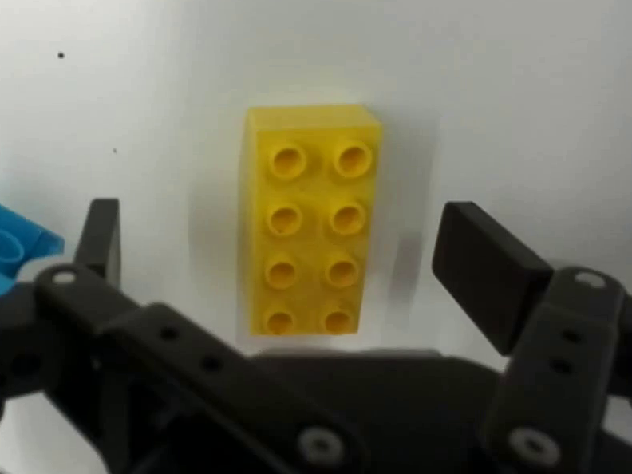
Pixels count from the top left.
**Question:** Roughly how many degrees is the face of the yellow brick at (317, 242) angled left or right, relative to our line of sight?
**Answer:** 13 degrees right

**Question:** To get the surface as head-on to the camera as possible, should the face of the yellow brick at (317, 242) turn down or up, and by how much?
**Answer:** Turn it 30 degrees up

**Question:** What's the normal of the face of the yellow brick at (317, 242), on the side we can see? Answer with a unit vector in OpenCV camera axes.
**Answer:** (0.19, 0.47, -0.86)

